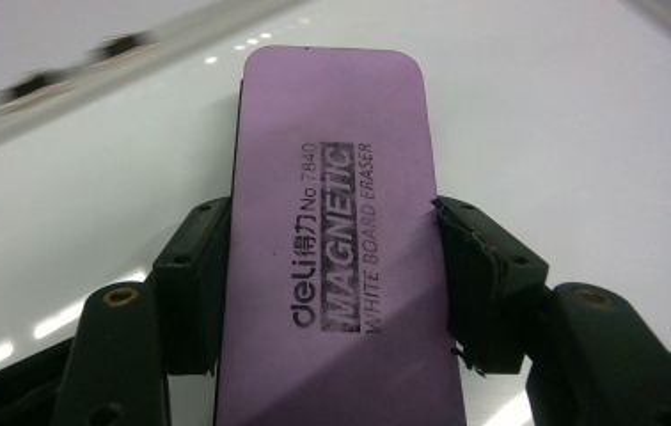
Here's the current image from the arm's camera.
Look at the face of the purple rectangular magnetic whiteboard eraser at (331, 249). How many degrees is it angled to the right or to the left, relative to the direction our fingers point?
4 degrees to the right
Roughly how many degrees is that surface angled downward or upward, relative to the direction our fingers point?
38 degrees upward
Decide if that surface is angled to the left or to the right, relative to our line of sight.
to the right
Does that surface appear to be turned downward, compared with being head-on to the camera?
no
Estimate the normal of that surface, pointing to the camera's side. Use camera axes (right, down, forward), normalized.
[0.15, -0.35, -0.92]
